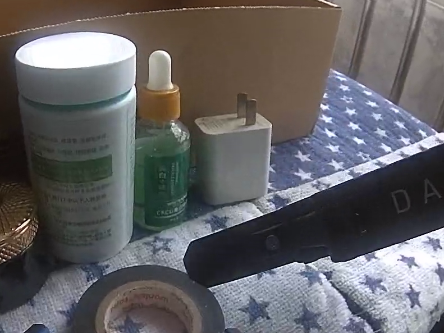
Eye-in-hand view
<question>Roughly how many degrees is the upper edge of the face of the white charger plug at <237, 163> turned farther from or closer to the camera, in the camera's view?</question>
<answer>23 degrees closer to the camera</answer>
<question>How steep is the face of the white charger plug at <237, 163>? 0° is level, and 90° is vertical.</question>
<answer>79 degrees</answer>
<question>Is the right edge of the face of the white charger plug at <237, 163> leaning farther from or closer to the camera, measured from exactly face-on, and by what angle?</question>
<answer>25 degrees farther from the camera</answer>
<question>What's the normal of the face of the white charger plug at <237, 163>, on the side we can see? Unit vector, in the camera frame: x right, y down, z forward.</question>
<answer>x=0.36, y=0.37, z=-0.86</answer>
